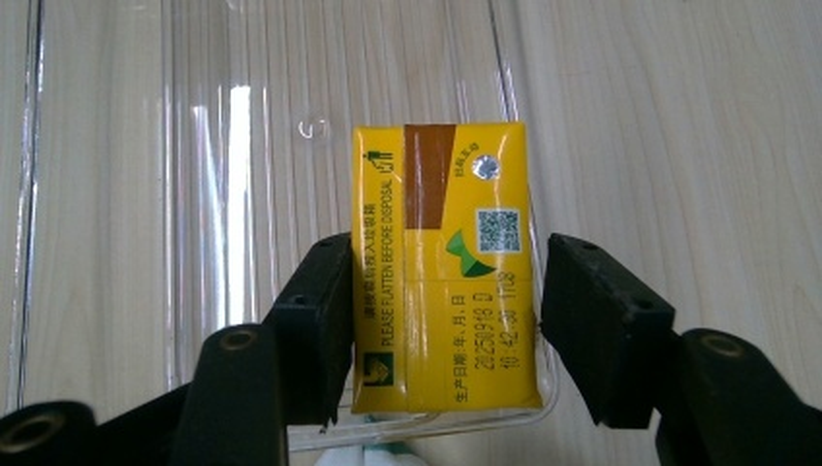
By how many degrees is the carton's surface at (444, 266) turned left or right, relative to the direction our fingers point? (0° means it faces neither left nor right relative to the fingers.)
Left by 1 deg.
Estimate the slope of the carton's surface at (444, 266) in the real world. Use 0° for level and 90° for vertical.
2 deg.
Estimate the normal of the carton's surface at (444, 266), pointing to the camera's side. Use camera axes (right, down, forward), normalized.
(-0.01, -0.18, -0.98)
